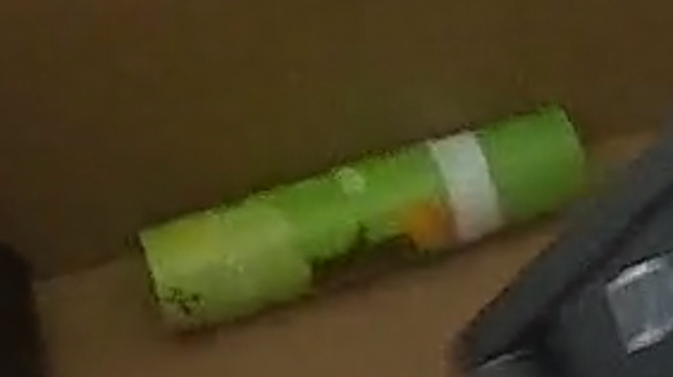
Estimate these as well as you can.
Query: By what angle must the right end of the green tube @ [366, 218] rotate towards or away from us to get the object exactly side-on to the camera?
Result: turn it 8 deg towards us
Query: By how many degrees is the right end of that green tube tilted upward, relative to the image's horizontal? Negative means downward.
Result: 18
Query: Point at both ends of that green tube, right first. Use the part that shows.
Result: [587, 146] and [146, 292]
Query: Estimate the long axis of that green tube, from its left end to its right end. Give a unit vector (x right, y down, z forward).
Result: [0.94, -0.31, 0.12]
